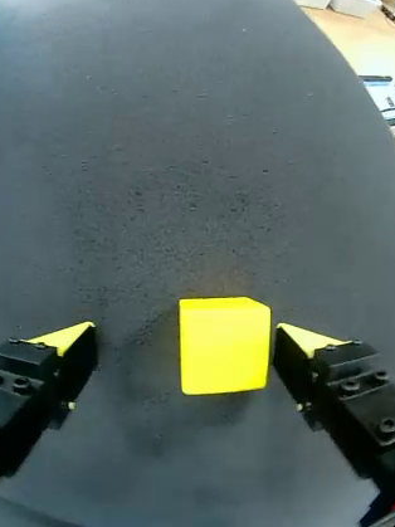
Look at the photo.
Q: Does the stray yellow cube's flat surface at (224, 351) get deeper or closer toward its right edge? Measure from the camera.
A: Deeper
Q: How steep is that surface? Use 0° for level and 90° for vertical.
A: 1 degree
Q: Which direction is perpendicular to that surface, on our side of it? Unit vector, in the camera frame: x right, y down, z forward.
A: (0.07, -0.03, -1.00)
